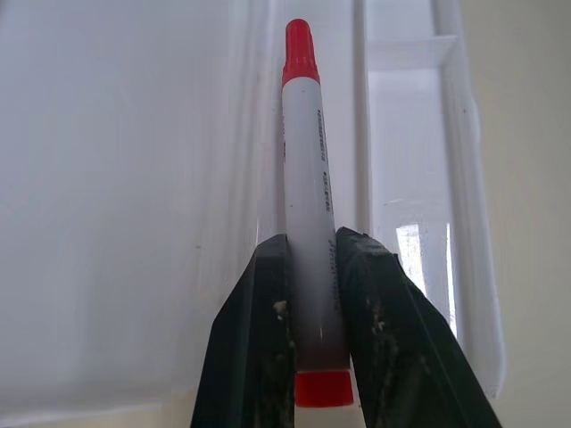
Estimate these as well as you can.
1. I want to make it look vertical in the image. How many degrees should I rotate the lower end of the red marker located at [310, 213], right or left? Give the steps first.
Ends: lower [324, 406]; upper [296, 19]
Result: turn it 4 degrees left
